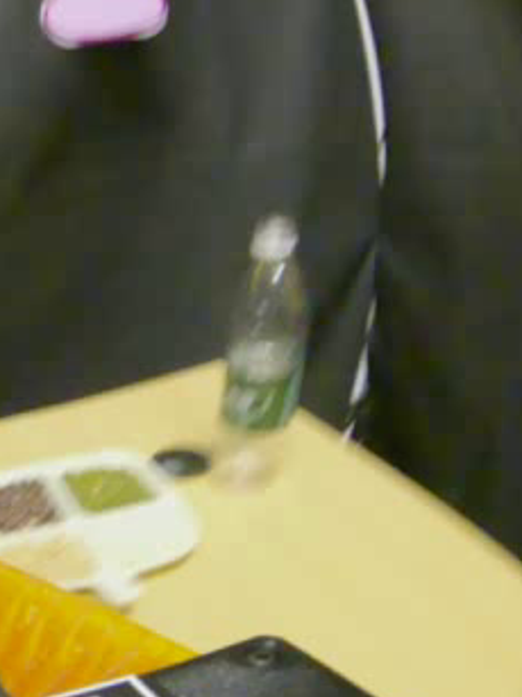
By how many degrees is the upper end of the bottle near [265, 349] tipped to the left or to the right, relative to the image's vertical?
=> 7 deg right
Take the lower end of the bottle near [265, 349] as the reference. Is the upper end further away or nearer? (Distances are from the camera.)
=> nearer
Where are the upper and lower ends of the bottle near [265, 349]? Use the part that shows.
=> [273, 216] and [240, 480]
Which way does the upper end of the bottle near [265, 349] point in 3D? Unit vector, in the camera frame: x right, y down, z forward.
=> [0.09, -0.96, -0.26]
